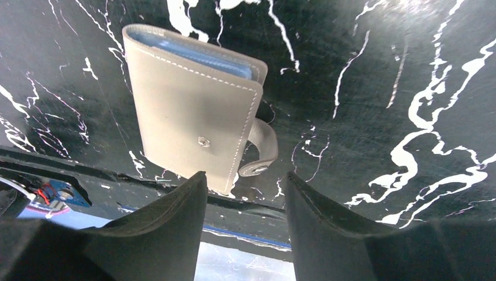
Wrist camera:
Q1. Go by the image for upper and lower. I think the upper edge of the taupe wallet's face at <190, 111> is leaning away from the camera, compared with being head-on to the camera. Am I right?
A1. Nope

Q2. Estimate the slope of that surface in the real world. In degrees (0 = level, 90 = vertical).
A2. 7°

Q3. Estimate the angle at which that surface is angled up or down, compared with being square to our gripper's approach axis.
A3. 5° up

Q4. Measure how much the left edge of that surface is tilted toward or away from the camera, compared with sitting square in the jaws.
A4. 19° away

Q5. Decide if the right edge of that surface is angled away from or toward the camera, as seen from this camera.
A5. Toward

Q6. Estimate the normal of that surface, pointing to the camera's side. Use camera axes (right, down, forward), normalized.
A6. [-0.31, 0.67, -0.68]

